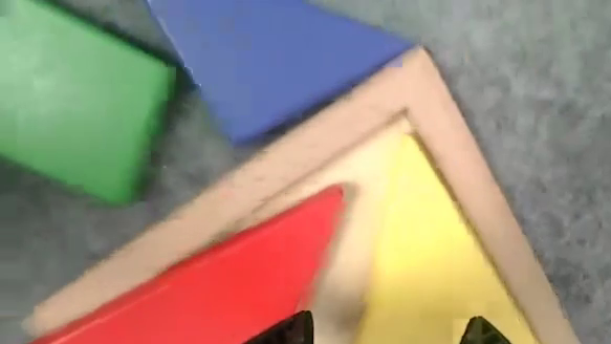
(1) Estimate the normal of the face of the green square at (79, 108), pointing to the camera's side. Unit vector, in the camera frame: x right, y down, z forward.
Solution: x=0.02, y=0.16, z=-0.99
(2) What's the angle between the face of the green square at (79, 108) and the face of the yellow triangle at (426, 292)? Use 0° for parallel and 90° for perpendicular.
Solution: 2°.
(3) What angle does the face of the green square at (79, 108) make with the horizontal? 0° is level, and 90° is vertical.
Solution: 2°.
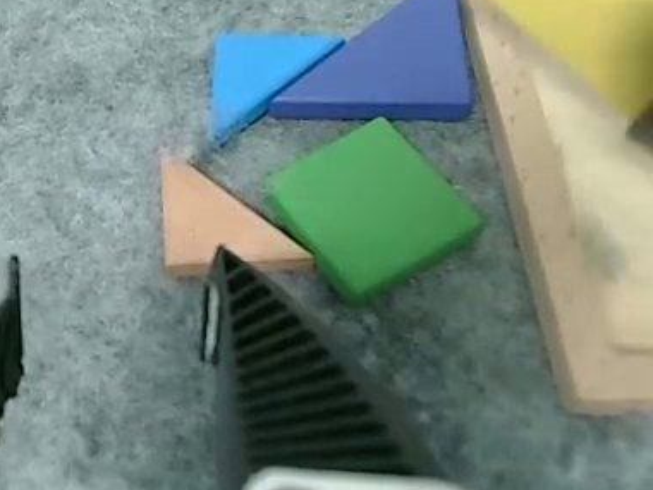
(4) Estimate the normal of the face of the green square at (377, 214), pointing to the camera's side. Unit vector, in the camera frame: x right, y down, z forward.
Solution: x=0.16, y=-0.31, z=-0.94
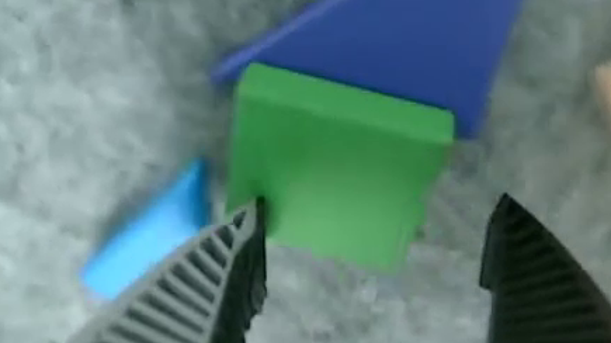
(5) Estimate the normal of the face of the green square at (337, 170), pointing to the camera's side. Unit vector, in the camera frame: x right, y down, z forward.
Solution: x=-0.16, y=0.55, z=-0.82
